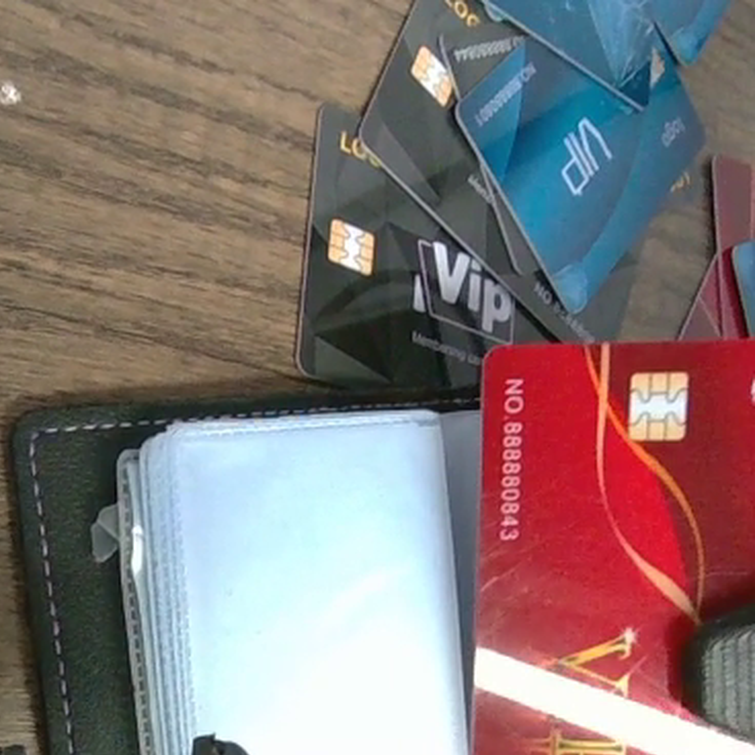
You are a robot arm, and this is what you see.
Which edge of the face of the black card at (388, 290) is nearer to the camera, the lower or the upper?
The lower edge.
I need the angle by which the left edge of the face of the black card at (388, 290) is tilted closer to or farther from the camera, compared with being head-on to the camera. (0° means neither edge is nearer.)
Closer to the camera by 47°.
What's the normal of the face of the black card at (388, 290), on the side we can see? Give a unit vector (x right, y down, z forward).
(0.70, -0.18, -0.69)
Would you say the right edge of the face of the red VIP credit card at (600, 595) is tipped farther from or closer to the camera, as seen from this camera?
Farther from the camera.
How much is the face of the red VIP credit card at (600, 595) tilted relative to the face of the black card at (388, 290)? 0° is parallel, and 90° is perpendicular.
40°.
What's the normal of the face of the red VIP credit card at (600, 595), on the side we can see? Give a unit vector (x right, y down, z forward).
(0.10, -0.09, -0.99)
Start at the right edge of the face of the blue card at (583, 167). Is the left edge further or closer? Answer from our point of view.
Closer.
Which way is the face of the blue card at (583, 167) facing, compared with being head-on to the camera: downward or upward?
Upward.
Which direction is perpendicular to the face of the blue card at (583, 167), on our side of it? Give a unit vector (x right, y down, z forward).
(0.70, -0.19, -0.68)
